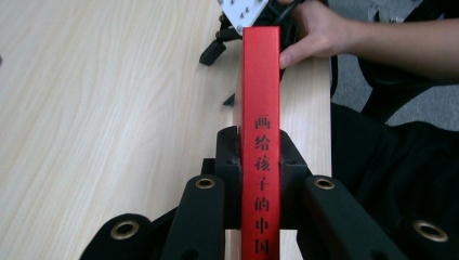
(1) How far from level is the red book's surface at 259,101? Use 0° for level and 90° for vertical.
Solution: 18°.
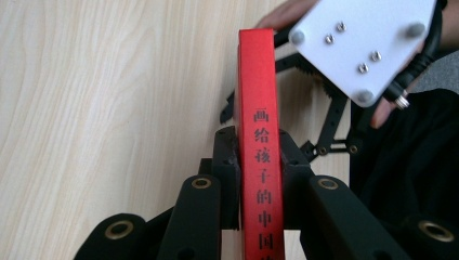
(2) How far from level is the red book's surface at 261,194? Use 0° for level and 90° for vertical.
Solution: 4°.
